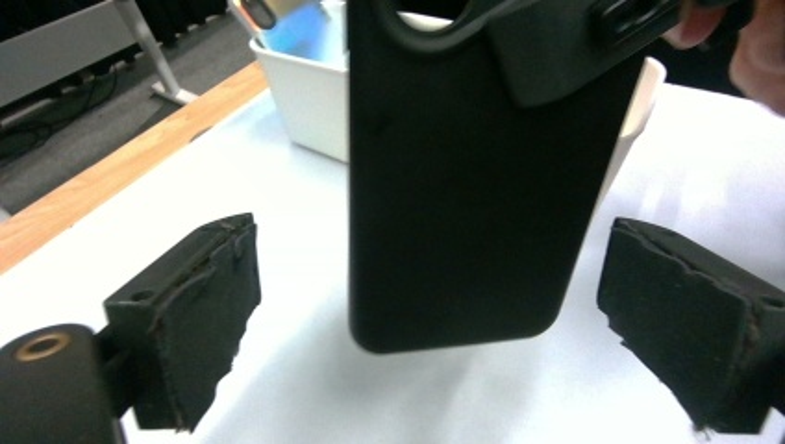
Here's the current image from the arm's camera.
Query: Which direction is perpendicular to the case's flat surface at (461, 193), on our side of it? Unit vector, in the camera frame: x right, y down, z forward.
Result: [0.13, 0.53, -0.84]
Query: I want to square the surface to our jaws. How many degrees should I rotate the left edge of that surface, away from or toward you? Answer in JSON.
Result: {"turn": "away", "degrees": 8}
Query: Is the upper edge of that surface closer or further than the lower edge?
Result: Closer
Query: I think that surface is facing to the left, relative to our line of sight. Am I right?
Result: No
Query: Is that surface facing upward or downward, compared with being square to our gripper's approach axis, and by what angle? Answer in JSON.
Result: {"direction": "down", "degrees": 15}
